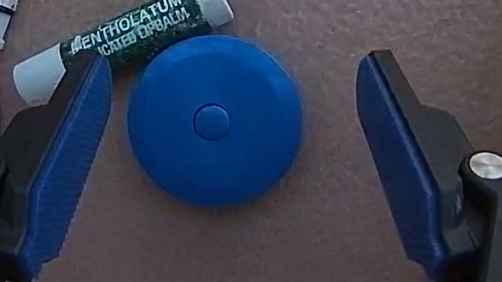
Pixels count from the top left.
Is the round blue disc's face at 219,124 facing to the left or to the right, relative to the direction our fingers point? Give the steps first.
Normal (right, down, forward): (-0.08, 0.09, -0.99)
Fingers: (-0.04, -0.62, 0.78)
Result: left
